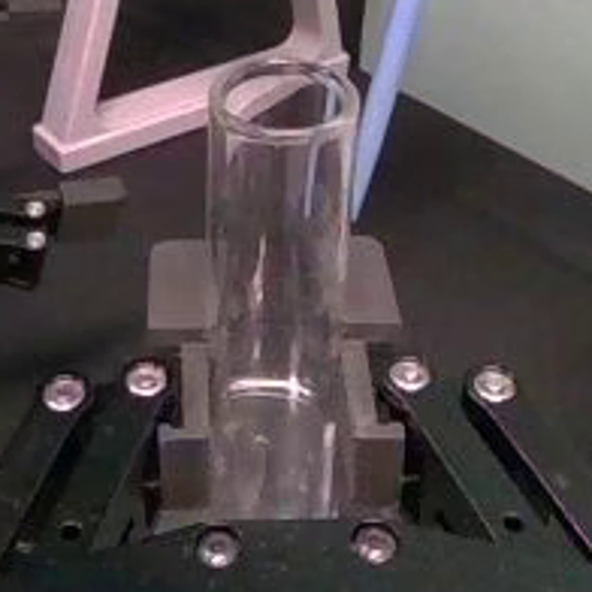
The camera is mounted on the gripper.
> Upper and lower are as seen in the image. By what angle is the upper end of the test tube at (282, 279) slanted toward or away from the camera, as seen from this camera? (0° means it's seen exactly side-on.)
toward the camera by 31 degrees
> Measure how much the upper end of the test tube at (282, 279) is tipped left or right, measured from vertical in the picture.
right by 3 degrees
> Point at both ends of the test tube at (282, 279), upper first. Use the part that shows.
(292, 61) and (270, 521)
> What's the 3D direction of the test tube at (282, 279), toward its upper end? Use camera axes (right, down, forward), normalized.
x=0.06, y=-0.86, z=-0.51
